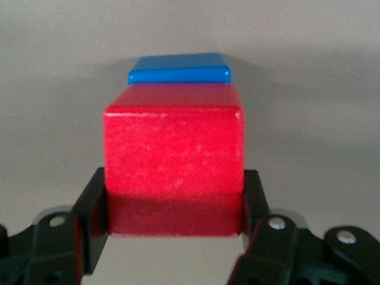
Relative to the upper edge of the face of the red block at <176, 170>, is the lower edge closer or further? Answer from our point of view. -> Further.
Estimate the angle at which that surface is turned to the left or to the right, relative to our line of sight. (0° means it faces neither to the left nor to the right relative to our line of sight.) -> 5 deg left.
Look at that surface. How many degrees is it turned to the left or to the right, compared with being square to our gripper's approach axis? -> 2 deg left.
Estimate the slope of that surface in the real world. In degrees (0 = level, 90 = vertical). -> 6 deg.
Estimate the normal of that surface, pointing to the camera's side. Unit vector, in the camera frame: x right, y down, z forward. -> x=-0.06, y=0.28, z=-0.96
